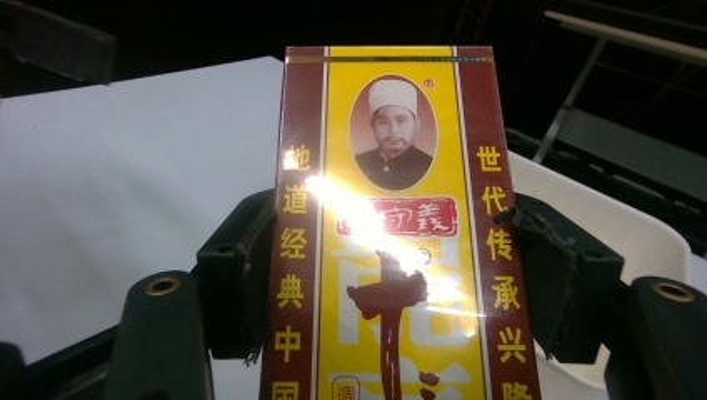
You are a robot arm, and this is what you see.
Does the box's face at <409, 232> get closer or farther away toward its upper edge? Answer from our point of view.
farther away
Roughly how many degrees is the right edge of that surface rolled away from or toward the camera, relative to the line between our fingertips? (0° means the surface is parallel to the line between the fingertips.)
1 degree toward
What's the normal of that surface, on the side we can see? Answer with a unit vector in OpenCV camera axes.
x=-0.01, y=-0.29, z=-0.96
